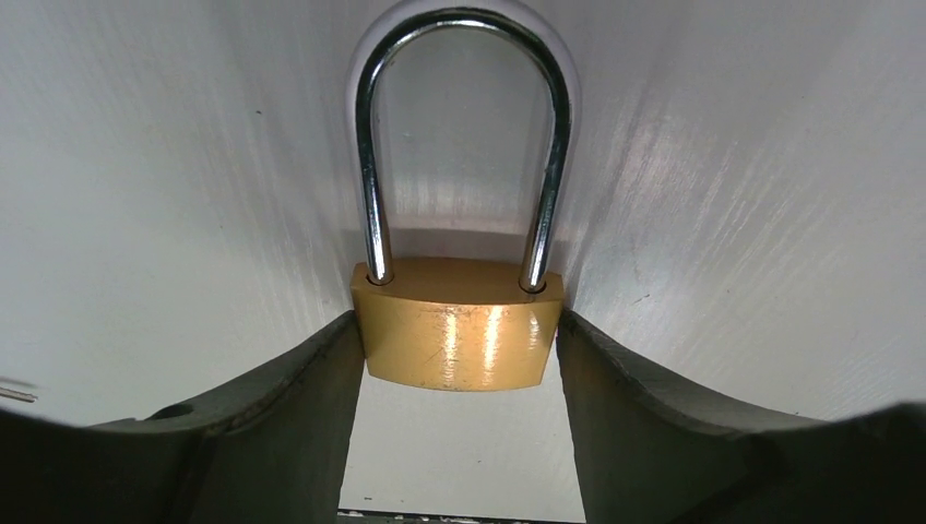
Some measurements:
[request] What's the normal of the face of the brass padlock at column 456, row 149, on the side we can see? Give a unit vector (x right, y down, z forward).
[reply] (-0.05, 0.74, -0.67)
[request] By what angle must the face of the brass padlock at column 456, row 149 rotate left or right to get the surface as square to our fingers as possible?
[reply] Turn it 3° right.
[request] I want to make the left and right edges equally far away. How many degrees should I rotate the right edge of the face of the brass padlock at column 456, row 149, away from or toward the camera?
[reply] Turn it 4° away from the camera.
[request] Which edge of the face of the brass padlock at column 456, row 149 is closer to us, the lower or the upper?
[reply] Upper.
